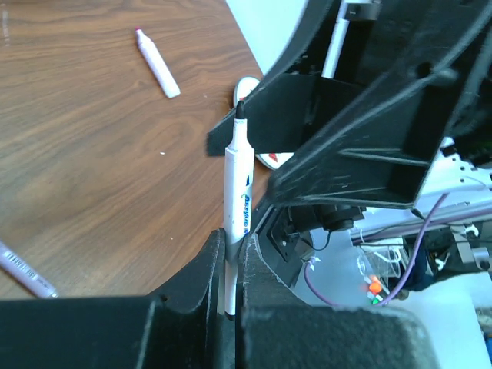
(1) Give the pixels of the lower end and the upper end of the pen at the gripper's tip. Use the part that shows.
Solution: <228, 315> and <244, 101>
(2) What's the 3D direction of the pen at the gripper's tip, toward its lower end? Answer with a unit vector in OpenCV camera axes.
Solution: (-0.08, 0.96, 0.26)
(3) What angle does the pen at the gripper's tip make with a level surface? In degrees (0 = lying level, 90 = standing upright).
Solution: 30°.
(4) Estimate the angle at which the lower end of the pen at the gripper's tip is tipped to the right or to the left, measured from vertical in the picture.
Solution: To the left by 4°.
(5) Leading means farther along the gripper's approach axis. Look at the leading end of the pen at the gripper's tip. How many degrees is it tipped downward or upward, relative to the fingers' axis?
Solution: Upward by 57°.
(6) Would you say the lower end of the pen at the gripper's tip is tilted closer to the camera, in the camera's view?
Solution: No.
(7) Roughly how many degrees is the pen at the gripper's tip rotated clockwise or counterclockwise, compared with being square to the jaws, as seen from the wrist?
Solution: Clockwise by 5°.
